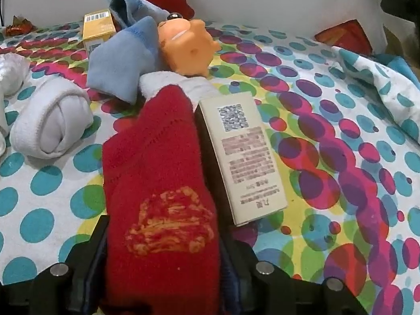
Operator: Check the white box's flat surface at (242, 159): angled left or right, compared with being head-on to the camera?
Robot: Right.
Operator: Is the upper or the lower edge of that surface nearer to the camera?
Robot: Lower.
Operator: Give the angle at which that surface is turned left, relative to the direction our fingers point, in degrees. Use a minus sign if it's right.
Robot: -1
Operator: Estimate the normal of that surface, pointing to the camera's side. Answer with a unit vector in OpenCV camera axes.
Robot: (0.21, -0.24, -0.95)
